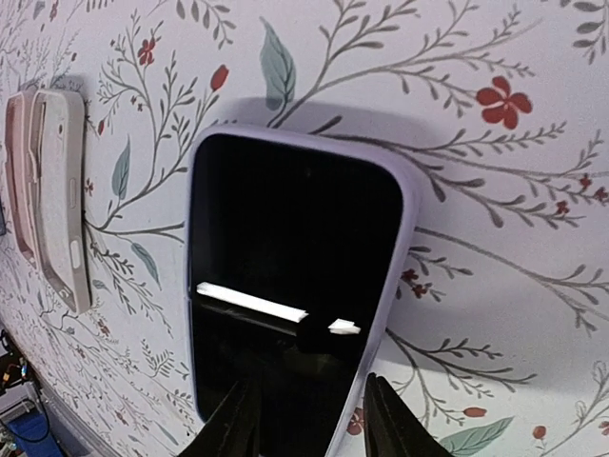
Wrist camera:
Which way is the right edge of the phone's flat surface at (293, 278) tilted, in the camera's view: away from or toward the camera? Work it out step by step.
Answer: Normal (right, down, forward): x=-0.42, y=0.23, z=-0.88
Result: toward the camera
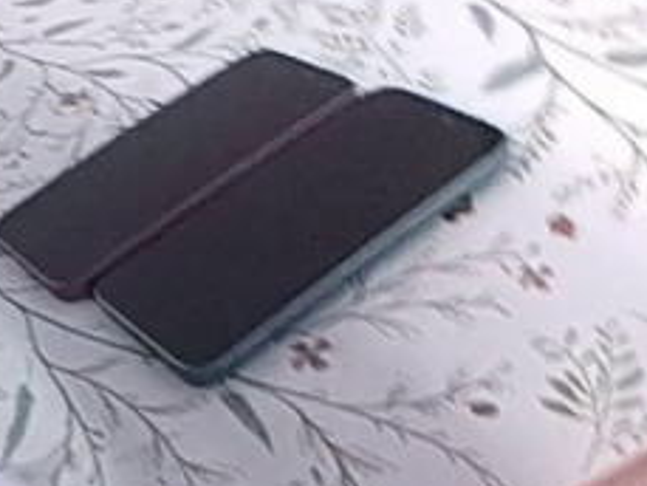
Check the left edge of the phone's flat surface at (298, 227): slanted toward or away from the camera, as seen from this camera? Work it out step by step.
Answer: Normal (right, down, forward): x=-0.22, y=-0.74, z=-0.63
Result: away from the camera
